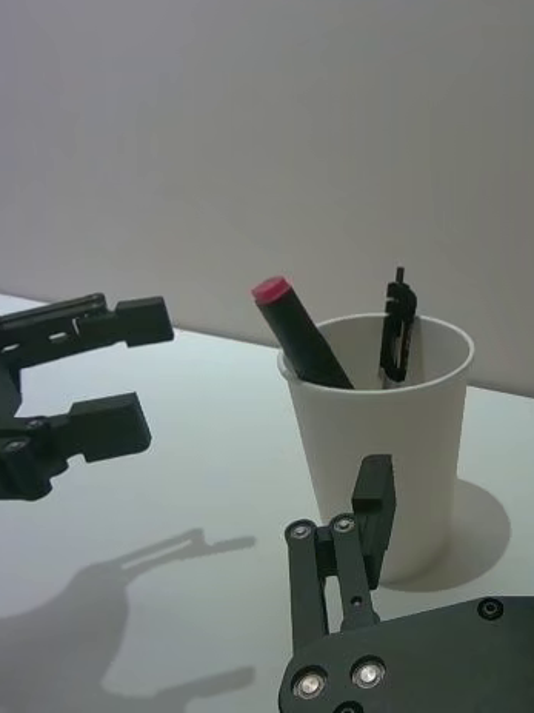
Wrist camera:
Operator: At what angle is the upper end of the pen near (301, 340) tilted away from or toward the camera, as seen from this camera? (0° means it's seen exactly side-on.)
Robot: toward by 27 degrees
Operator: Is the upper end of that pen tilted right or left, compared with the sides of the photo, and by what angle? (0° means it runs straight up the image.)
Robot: left by 35 degrees
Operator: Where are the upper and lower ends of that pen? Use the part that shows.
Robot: (261, 283) and (340, 396)
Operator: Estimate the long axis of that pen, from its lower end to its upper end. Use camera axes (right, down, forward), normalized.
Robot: x=-0.53, y=-0.72, z=-0.44
